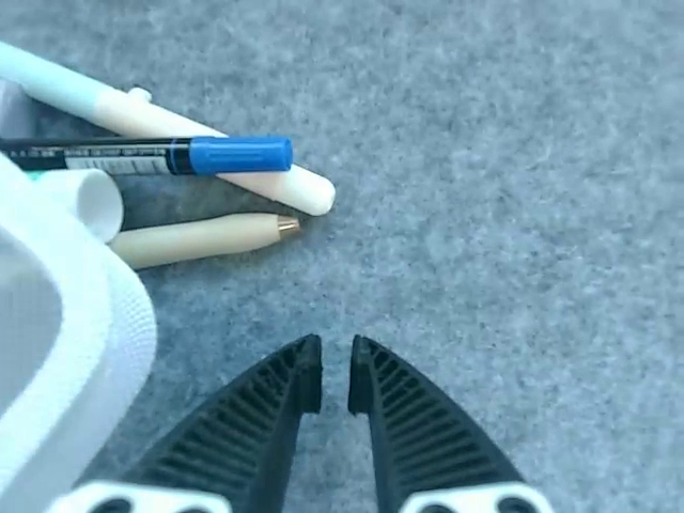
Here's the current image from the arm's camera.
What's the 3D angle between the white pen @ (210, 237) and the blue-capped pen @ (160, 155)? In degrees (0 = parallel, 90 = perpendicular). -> 12°
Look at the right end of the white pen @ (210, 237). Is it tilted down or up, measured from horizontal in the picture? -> up
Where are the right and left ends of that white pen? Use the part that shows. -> (299, 223) and (111, 253)
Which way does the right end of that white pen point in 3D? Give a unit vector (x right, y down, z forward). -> (0.99, -0.16, -0.02)
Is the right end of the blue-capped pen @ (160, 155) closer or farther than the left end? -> closer
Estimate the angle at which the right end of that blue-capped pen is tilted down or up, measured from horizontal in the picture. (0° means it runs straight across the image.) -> 0°
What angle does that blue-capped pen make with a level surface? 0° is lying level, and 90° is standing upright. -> 3°
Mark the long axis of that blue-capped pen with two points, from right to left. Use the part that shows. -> (292, 157) and (1, 155)
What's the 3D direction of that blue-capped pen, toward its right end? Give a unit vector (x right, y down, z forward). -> (0.99, 0.02, -0.11)
